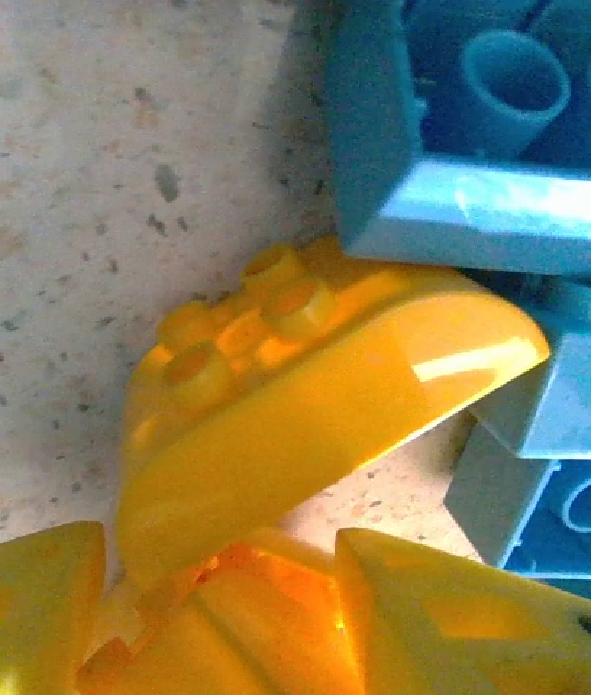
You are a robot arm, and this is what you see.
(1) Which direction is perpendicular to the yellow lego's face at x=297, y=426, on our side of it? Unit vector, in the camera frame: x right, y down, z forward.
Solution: x=0.16, y=0.28, z=-0.95
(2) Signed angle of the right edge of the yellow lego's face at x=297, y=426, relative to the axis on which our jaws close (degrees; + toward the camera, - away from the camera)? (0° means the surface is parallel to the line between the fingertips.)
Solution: -2
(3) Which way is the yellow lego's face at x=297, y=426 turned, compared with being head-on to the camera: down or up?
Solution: down
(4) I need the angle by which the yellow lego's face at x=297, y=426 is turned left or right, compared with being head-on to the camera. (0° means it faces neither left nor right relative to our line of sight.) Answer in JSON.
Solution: {"direction": "right", "degrees": 10}
